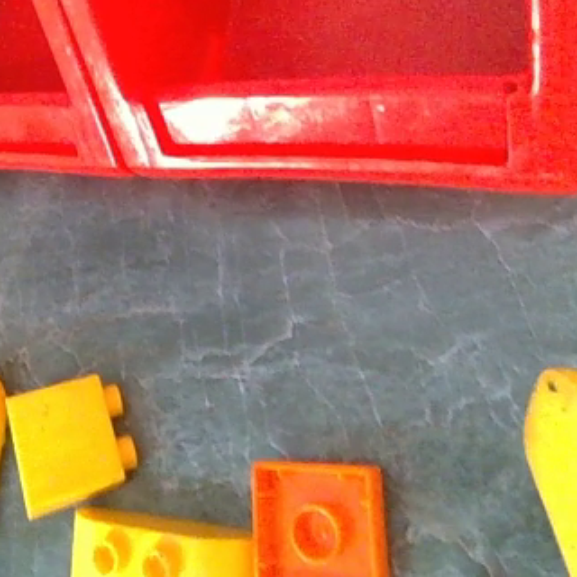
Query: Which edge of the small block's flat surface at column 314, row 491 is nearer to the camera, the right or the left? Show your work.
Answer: Normal (right, down, forward): x=-0.38, y=-0.06, z=-0.92
Result: the right edge
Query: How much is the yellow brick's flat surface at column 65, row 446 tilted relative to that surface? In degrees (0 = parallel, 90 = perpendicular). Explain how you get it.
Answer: Normal (right, down, forward): x=0.32, y=-0.36, z=-0.88
Other normal: x=-0.38, y=-0.06, z=-0.92
Result: 45 degrees
